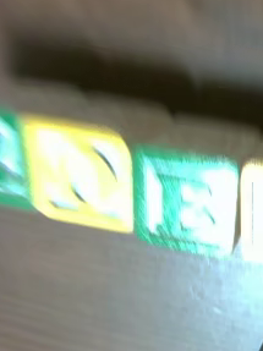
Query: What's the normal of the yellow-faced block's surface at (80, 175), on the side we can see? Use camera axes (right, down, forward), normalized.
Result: [-0.46, 0.37, -0.81]
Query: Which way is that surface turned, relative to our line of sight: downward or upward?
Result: Downward.
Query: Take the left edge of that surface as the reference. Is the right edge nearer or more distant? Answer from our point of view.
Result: Nearer.
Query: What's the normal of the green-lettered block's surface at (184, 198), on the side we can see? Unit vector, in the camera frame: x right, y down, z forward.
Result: [-0.47, 0.37, -0.80]
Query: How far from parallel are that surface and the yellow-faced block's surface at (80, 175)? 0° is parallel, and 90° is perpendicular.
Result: 1°.
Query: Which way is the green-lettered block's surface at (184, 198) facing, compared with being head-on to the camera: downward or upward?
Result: Downward.
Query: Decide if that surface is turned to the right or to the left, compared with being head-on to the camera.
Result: To the left.
